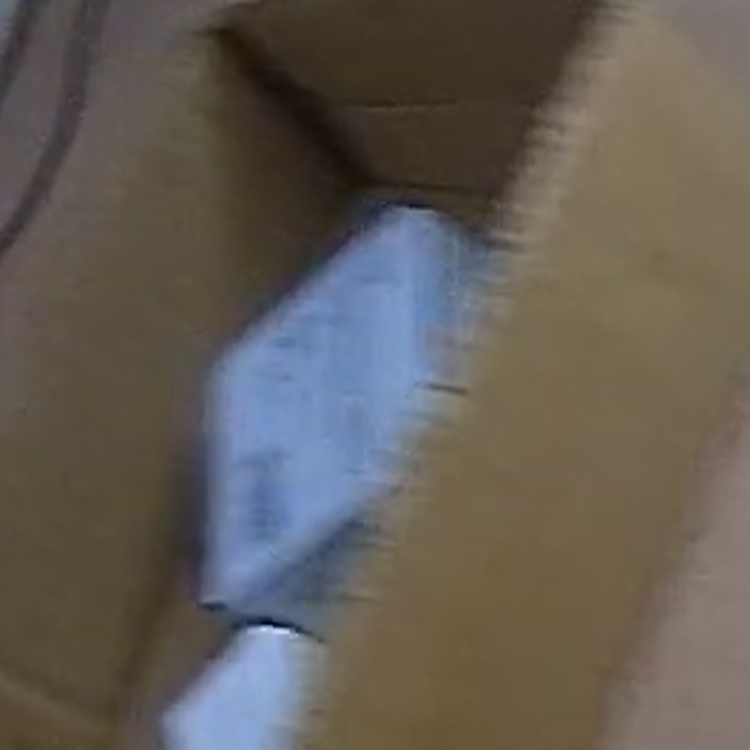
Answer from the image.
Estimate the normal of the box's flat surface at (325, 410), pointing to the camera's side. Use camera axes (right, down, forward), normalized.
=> (-0.71, -0.46, -0.52)
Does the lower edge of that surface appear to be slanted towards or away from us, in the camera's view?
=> towards
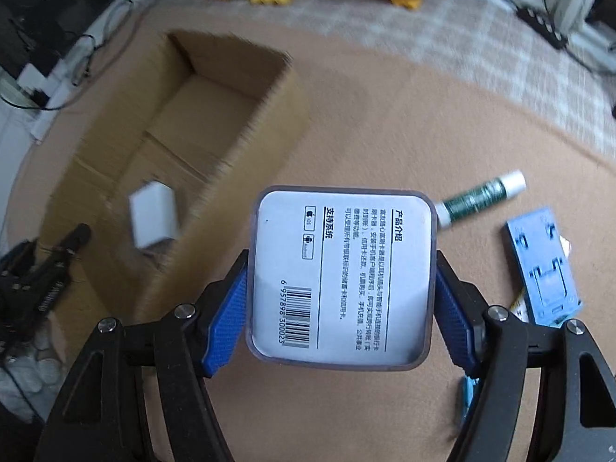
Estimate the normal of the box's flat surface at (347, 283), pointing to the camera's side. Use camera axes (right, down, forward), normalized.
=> (-0.19, -0.10, -0.98)
